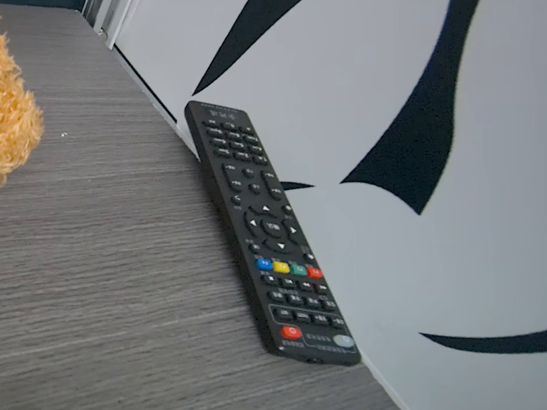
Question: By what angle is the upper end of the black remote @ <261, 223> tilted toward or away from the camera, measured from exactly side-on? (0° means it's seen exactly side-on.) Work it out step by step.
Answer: Ends: upper <206, 92>; lower <323, 370>
Axis, lower to upper (right, down, forward): (-0.32, -0.77, 0.56)
Result: away by 35°

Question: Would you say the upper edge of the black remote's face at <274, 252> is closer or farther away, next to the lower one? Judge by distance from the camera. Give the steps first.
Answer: Normal (right, down, forward): (0.57, -0.62, -0.54)
Result: farther away

